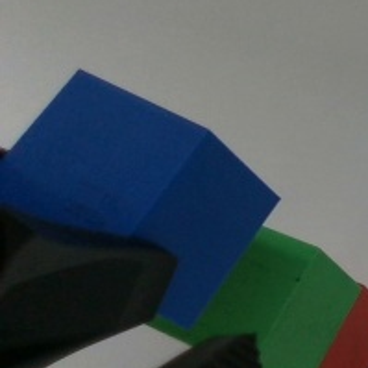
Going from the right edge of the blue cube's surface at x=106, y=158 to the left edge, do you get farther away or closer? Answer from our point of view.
farther away
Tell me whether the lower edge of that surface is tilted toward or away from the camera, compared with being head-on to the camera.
toward the camera
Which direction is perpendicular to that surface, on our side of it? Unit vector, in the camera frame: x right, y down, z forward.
[-0.41, -0.36, -0.84]
